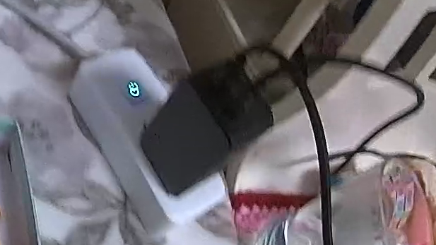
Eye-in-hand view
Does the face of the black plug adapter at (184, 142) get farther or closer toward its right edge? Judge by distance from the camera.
Closer
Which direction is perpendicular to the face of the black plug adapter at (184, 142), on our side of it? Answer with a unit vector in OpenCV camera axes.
(-0.65, 0.35, -0.68)
